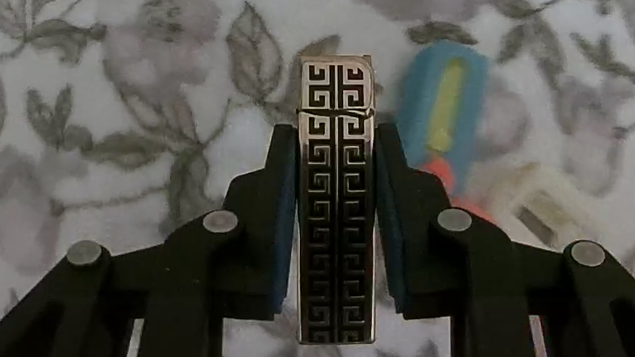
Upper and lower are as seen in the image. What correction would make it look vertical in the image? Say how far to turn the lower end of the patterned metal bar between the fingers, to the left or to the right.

turn it 1° left

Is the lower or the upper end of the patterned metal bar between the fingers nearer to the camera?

upper

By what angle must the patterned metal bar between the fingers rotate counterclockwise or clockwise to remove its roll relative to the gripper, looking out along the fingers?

turn it 1° CW

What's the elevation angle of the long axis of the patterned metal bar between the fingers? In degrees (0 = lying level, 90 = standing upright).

9°

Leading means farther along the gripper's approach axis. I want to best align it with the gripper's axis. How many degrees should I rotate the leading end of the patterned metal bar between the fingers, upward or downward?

turn it 60° down

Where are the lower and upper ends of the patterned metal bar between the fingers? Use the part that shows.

(338, 343) and (334, 56)

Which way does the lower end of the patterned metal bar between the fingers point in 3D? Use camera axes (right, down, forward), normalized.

x=0.01, y=1.00, z=0.10

